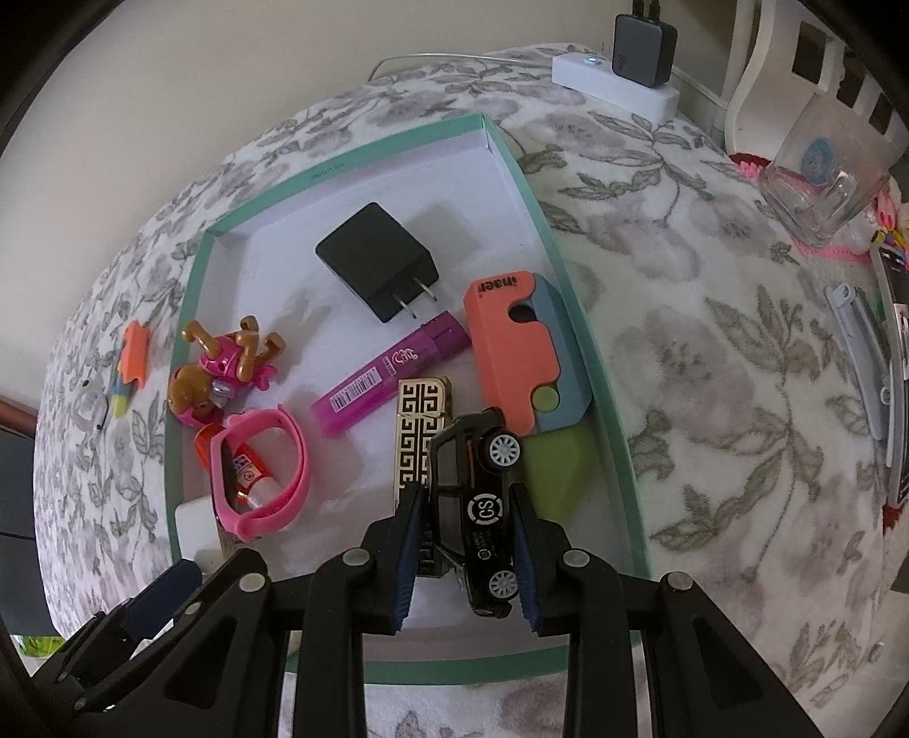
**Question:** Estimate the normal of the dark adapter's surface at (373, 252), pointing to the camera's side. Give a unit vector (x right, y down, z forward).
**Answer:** x=-0.12, y=-0.28, z=-0.95

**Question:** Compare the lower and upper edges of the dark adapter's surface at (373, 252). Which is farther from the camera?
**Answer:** Upper.

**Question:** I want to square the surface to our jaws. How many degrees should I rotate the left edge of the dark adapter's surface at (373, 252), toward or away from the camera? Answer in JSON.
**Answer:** {"turn": "toward", "degrees": 6}

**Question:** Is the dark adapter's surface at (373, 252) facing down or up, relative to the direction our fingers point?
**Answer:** Up.

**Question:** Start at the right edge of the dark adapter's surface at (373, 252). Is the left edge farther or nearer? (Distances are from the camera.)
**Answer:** Farther.

